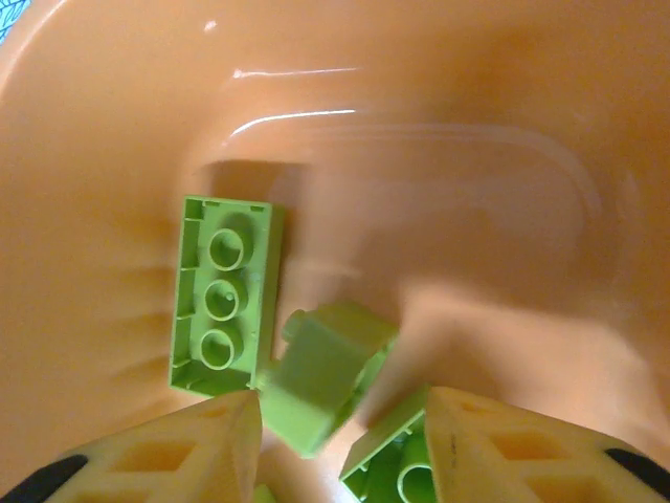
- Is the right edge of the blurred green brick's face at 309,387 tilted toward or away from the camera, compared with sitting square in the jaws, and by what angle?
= 16° toward
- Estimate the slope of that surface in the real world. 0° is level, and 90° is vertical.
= 11°
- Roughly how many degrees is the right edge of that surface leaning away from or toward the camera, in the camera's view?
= 21° toward
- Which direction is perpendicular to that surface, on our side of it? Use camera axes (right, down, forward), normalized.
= (-0.29, -0.12, -0.95)
